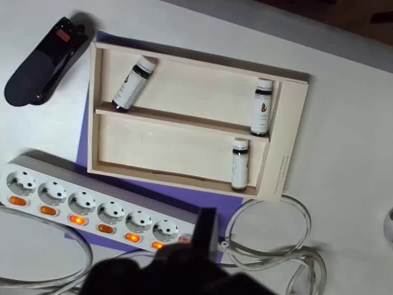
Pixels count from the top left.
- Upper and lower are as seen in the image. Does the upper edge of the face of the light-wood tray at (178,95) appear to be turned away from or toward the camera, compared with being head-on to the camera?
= Toward.
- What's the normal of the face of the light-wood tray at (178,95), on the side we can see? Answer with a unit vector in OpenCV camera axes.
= x=-0.06, y=0.34, z=-0.94
